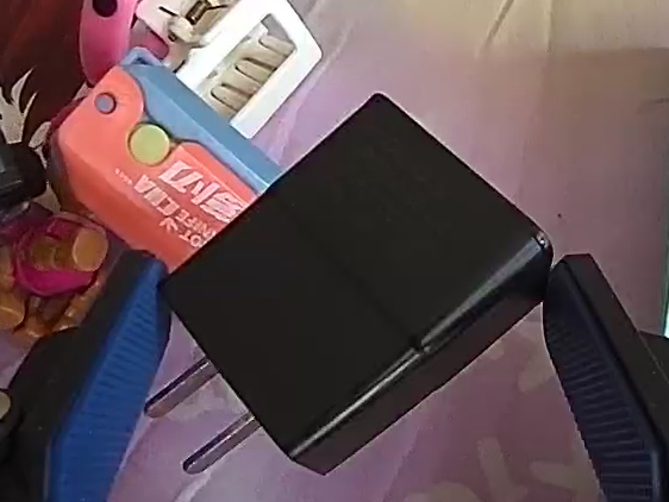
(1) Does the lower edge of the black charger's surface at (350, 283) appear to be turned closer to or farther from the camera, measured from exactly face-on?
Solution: Closer.
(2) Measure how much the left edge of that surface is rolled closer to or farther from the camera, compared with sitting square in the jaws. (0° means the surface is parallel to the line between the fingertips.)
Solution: 14° farther.
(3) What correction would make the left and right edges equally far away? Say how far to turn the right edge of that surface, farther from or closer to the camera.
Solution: Turn it 14° farther from the camera.
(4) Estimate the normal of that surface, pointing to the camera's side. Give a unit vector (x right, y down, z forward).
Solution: (-0.25, -0.33, -0.91)
